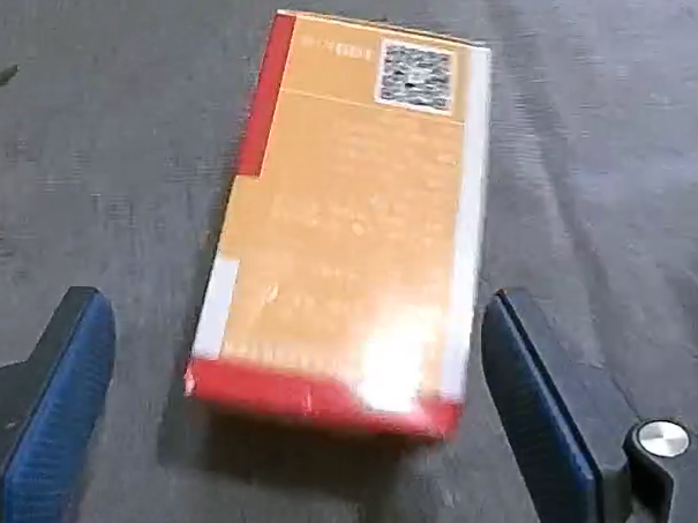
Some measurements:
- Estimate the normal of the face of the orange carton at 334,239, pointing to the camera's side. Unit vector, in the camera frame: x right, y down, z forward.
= (0.13, -0.32, -0.94)
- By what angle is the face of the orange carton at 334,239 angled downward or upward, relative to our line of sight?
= Up by 21 deg.
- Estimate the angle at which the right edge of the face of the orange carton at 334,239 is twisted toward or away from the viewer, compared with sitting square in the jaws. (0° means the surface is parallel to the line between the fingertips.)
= Away by 2 deg.
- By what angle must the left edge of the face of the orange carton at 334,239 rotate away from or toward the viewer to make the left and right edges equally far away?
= Turn it away from the viewer by 7 deg.
